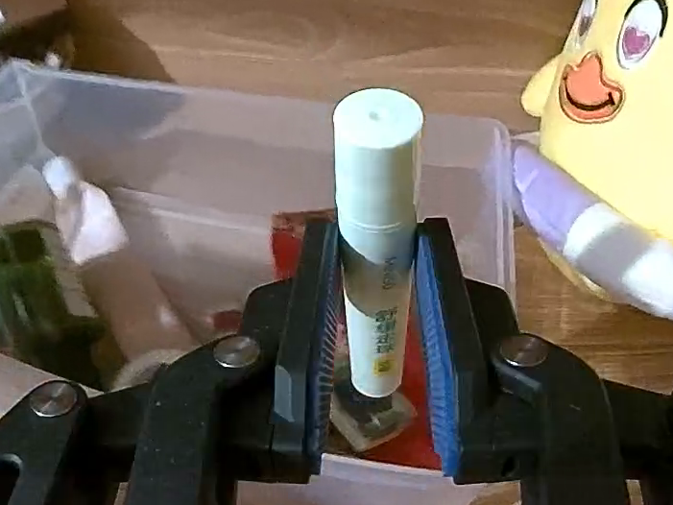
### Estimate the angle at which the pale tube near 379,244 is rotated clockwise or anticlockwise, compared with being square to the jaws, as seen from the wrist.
0°

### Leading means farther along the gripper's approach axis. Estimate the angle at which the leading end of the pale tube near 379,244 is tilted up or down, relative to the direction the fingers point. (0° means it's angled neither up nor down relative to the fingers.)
71° down

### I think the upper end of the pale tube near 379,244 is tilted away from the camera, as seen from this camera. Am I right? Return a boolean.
false

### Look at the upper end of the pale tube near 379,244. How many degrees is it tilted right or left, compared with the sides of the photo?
1° right

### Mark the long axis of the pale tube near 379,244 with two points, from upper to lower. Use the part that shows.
380,89 and 377,397

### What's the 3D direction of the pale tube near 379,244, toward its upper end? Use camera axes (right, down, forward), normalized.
x=-0.04, y=-0.65, z=-0.76

